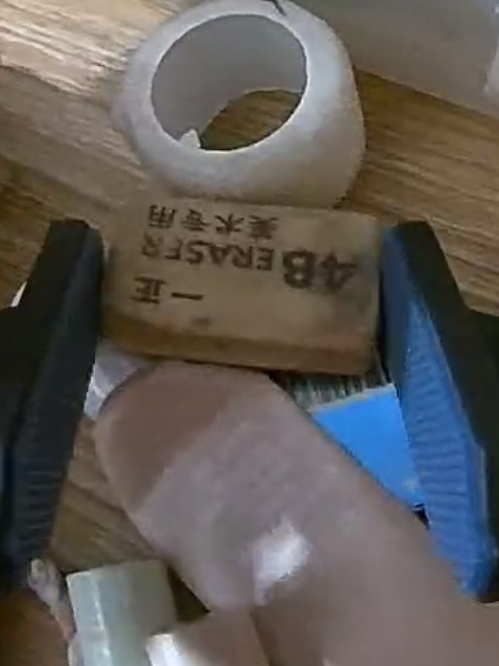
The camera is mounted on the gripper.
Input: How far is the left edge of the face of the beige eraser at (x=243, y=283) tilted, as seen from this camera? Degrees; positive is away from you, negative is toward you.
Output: -2
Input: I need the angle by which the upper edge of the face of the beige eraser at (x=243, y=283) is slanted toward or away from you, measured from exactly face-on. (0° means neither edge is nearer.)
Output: Away by 20°
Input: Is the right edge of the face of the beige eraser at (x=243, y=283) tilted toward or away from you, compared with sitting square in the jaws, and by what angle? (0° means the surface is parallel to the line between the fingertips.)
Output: Away by 1°
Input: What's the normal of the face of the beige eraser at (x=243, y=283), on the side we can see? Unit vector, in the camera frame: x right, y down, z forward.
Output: [0.04, -0.29, -0.95]
